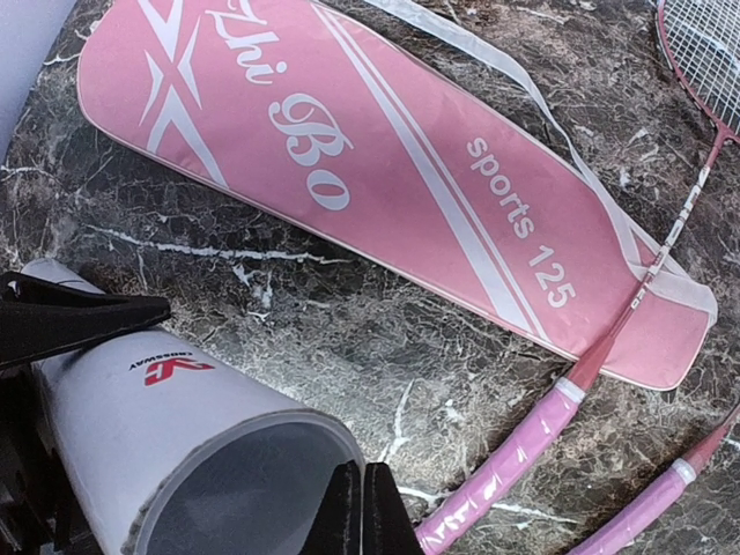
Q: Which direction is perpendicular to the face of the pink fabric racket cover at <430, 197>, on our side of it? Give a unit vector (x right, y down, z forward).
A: (-0.20, 0.02, -0.98)
